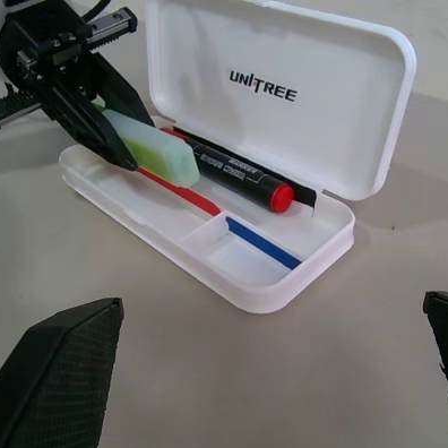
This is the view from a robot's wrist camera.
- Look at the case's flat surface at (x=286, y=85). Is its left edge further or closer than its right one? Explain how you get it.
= Normal (right, down, forward): (-0.71, 0.34, -0.62)
Result: Further.
